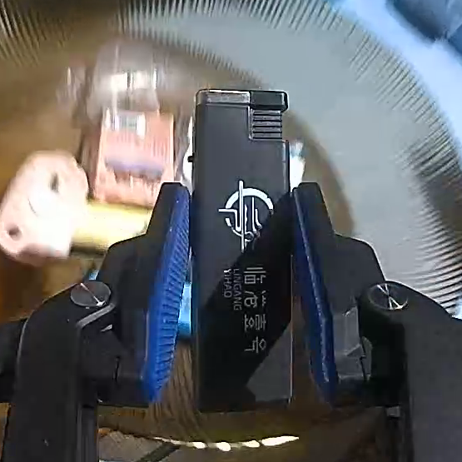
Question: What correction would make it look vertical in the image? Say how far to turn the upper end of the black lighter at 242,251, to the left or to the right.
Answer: turn it 2° right

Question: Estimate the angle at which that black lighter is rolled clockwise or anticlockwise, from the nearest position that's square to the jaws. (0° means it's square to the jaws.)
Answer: 2° anticlockwise

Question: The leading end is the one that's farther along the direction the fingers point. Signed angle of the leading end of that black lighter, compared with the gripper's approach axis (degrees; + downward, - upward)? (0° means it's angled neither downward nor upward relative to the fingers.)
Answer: -52

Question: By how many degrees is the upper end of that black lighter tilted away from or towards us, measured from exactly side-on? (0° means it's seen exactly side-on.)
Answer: 2° away

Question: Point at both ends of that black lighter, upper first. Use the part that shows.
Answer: 236,89 and 247,410

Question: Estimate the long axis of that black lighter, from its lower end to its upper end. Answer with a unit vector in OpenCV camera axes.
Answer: x=-0.03, y=-1.00, z=0.08

